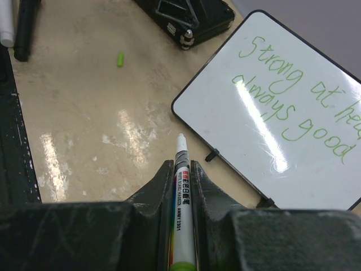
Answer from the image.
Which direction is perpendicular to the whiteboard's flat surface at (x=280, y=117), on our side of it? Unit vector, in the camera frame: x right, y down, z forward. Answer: (-0.23, -0.05, -0.97)
